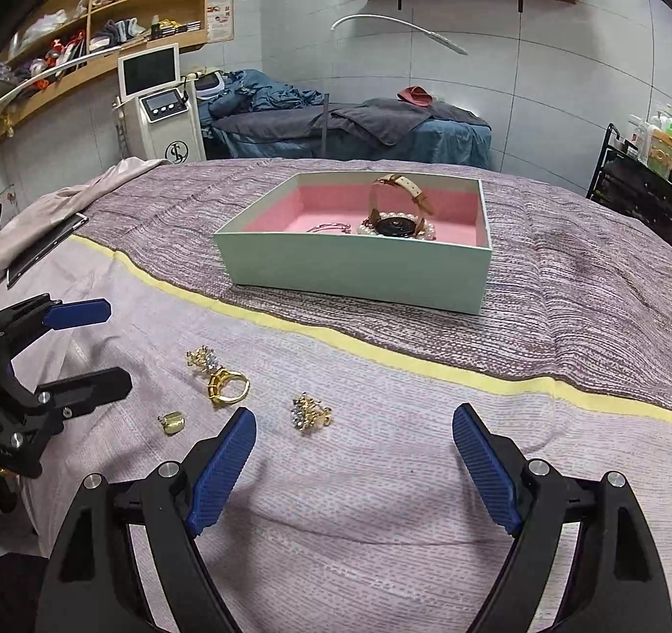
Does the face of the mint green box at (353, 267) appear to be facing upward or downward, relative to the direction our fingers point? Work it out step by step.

Normal (right, down, forward): (-0.35, 0.67, -0.66)
Fingers: (0.06, -0.22, 0.97)
Result: Downward.

